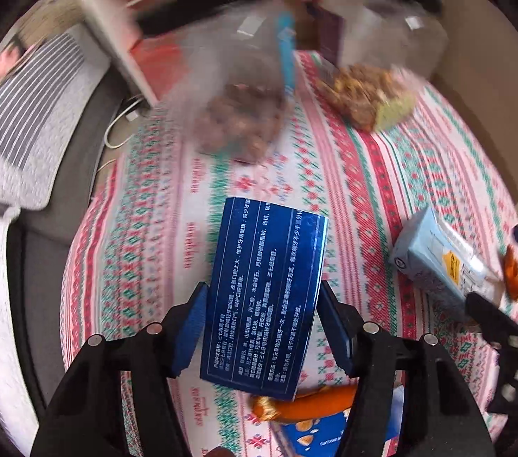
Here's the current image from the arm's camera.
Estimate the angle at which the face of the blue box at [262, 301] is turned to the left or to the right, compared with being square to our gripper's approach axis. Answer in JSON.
{"direction": "left", "degrees": 11}
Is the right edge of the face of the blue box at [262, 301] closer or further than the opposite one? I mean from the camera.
closer
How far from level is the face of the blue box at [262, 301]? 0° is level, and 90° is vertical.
7°
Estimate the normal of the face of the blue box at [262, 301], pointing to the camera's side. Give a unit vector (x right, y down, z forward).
x=-0.17, y=-0.17, z=-0.97
